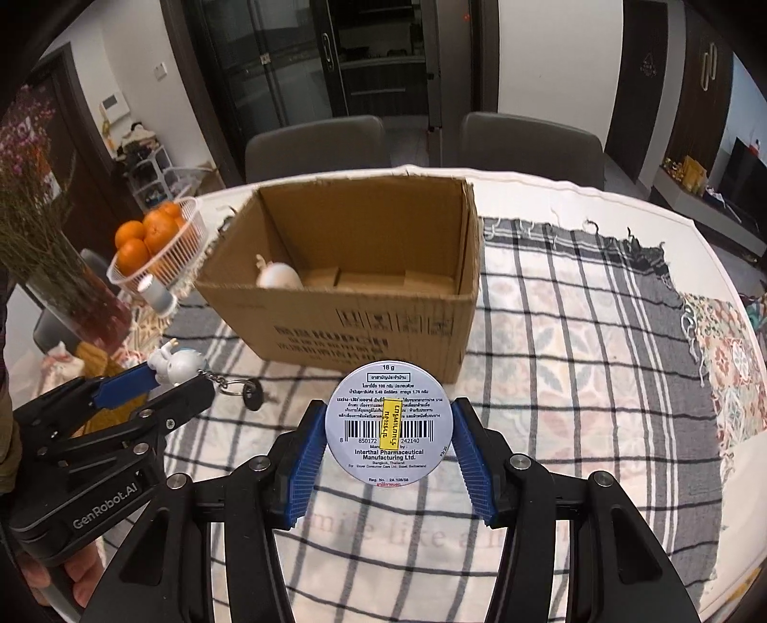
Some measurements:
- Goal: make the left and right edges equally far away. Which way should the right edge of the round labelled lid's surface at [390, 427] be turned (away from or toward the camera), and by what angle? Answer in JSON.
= {"turn": "none", "degrees": 0}
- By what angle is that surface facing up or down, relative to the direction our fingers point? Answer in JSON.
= {"direction": "up", "degrees": 27}
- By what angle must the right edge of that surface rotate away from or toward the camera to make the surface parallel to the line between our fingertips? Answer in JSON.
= {"turn": "none", "degrees": 0}
